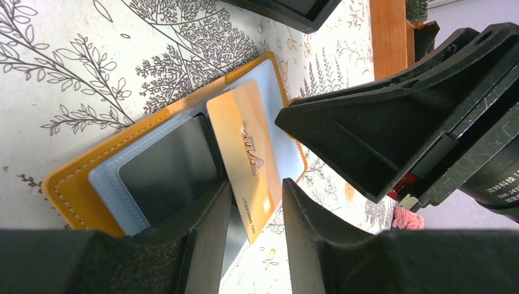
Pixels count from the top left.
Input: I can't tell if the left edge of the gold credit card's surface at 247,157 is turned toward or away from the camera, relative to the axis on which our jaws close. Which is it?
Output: Toward.
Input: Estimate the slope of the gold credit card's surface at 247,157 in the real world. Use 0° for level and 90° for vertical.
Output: 7 degrees.
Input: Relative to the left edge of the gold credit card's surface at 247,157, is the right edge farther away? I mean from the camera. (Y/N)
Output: Y
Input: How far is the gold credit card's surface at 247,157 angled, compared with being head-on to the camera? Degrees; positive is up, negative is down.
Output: 1
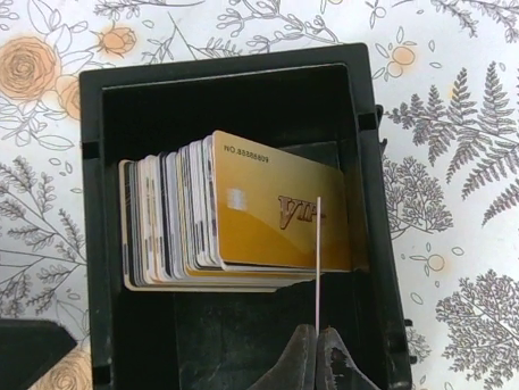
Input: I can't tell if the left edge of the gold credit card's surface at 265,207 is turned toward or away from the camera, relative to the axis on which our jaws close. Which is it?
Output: Toward.
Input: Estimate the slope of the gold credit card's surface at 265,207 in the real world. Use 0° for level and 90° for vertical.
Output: 44 degrees.
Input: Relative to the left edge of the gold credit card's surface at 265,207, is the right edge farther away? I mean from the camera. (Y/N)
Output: Y
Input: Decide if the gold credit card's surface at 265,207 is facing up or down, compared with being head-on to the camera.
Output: Up.
